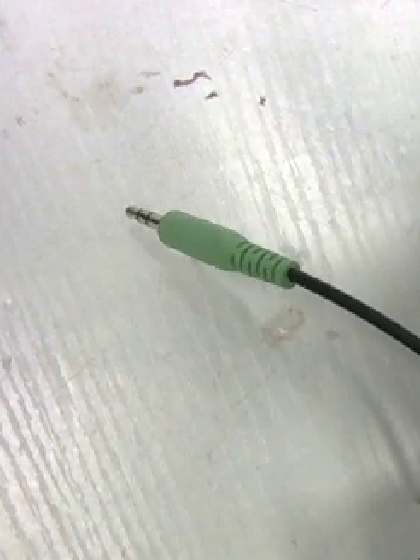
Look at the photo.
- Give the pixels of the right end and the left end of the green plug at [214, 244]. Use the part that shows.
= [296, 276] and [125, 209]
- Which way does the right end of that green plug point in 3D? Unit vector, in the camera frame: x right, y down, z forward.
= x=0.91, y=0.35, z=-0.22
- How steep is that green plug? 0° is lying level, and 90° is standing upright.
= 4 degrees.
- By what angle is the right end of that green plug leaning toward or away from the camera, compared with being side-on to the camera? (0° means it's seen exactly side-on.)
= Toward by 13 degrees.
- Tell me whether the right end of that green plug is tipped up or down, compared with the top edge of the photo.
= Down.
